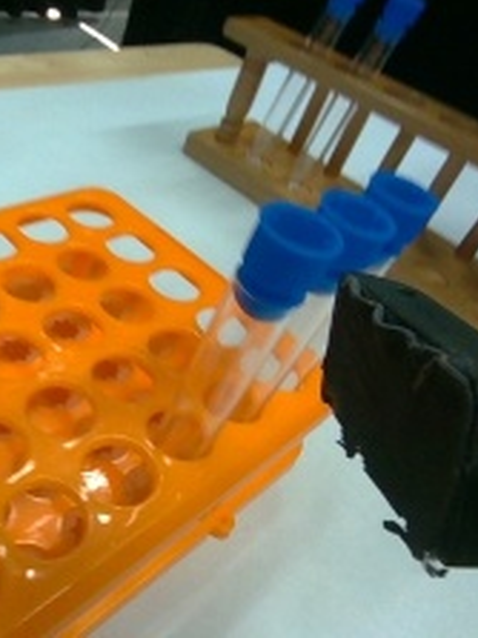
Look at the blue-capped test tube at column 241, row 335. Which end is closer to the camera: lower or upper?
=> upper
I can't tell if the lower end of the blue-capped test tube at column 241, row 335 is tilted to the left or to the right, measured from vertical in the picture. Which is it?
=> left
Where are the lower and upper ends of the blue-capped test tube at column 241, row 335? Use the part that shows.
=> column 171, row 457 and column 312, row 211
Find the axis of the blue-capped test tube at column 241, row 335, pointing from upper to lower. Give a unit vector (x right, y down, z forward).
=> (-0.34, 0.64, 0.69)
